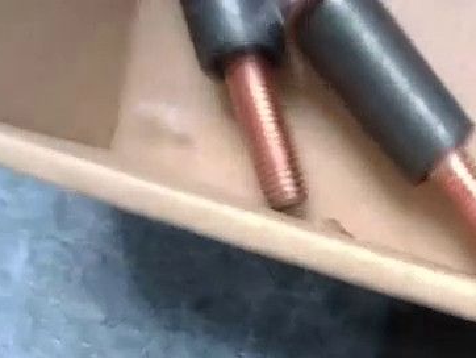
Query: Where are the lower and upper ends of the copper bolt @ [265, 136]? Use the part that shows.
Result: [291, 208] and [238, 57]
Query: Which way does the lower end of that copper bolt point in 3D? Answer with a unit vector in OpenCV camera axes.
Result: [0.31, 0.94, -0.15]
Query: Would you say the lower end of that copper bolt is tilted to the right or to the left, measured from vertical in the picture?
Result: Right.
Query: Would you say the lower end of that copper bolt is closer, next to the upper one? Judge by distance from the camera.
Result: Yes.
